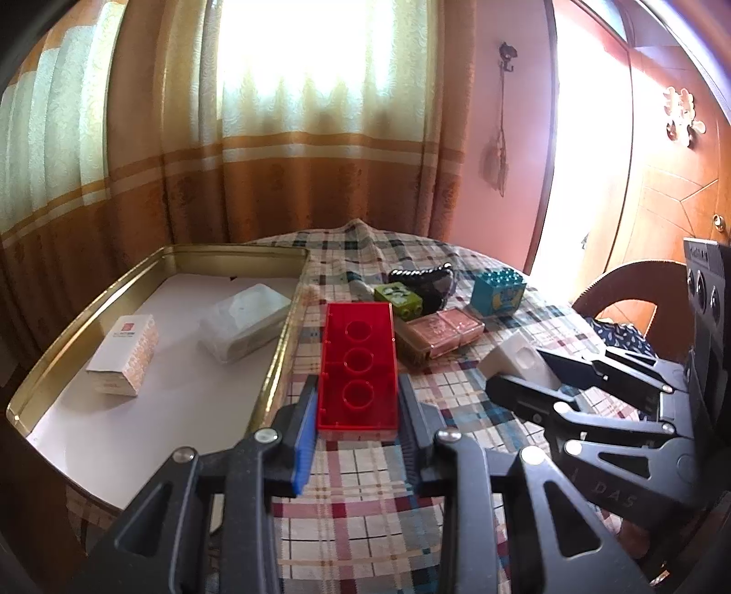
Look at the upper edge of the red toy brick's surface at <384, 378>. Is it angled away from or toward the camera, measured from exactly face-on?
away
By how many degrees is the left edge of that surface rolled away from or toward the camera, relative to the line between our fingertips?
away by 2 degrees
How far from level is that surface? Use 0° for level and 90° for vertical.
22 degrees
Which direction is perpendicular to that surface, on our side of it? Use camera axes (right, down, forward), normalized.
x=0.00, y=-0.62, z=-0.79
